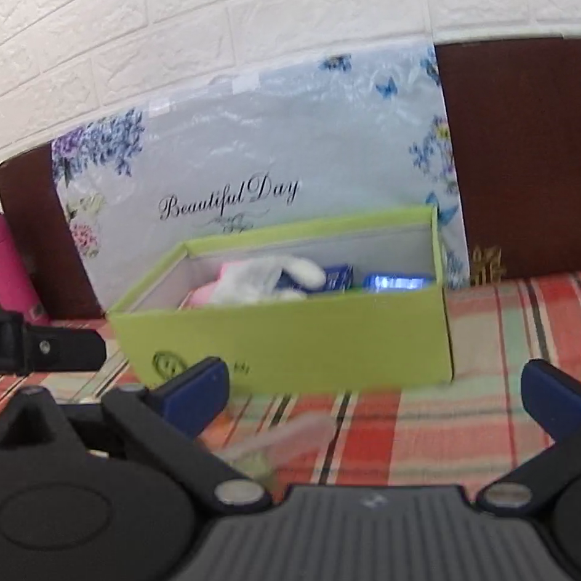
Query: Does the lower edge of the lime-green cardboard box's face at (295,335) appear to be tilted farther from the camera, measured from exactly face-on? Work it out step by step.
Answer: Normal (right, down, forward): [-0.25, 0.51, -0.82]
Result: Yep
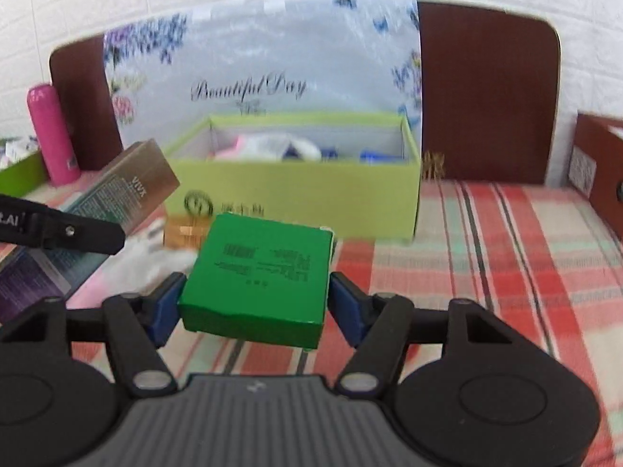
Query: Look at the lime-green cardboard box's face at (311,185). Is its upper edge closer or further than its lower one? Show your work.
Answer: Normal (right, down, forward): [-0.15, 0.60, -0.78]
Result: Closer
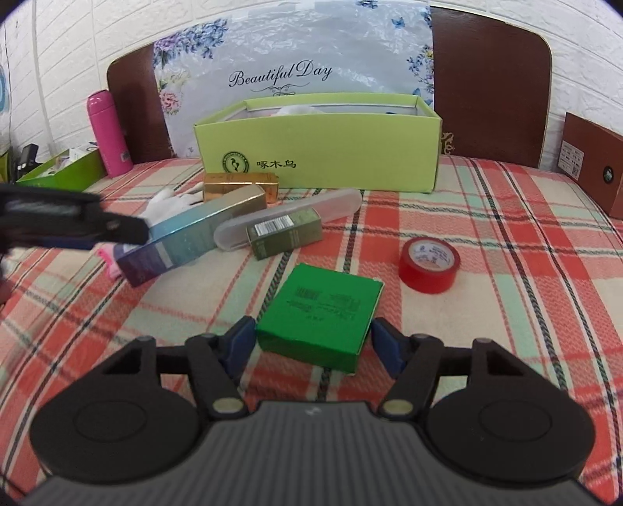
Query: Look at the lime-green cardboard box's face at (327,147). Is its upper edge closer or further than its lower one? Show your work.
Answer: Normal (right, down, forward): [-0.19, 0.65, -0.73]
Result: Closer
